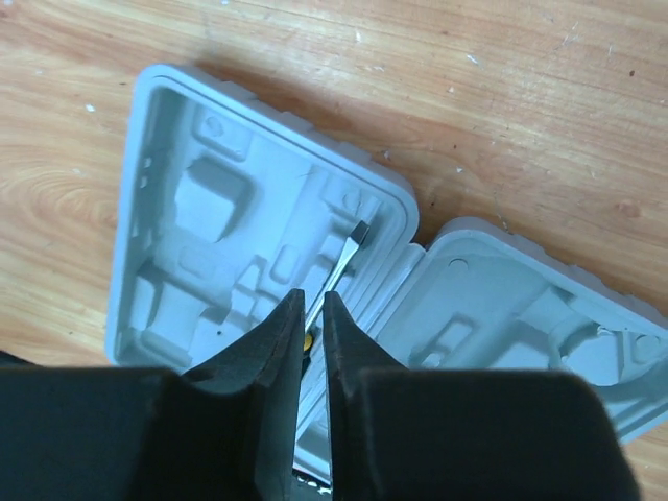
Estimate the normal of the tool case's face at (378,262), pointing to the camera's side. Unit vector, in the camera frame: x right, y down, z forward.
x=-0.27, y=0.46, z=-0.85
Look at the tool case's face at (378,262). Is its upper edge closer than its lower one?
Yes
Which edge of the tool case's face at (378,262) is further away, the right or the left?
The left edge
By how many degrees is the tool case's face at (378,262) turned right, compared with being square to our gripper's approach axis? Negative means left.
-17
